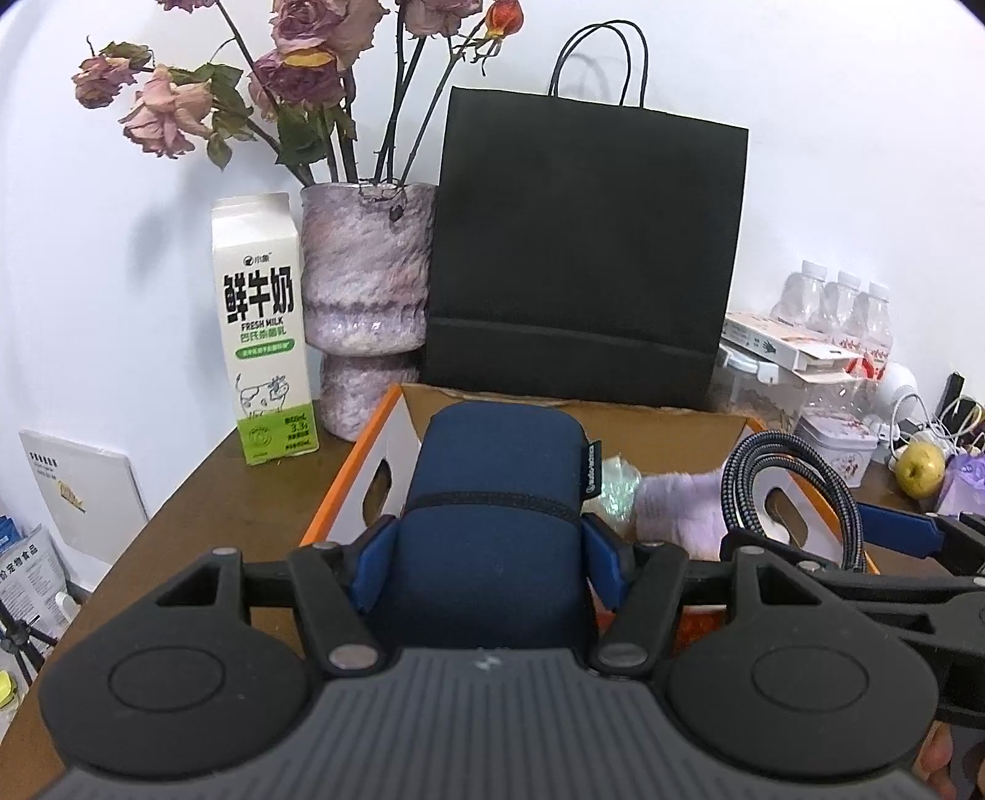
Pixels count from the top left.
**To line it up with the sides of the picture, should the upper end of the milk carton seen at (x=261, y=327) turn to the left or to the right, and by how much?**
turn it 6 degrees right

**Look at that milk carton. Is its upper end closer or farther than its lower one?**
closer

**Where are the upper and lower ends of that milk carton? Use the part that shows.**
(x=254, y=194) and (x=281, y=458)

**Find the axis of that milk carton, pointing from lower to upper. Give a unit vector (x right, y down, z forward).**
[0.04, -0.92, -0.40]

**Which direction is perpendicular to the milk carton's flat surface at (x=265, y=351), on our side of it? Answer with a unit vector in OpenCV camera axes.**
[0.55, 0.37, -0.75]

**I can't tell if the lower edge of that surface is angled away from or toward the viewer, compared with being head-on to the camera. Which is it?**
away

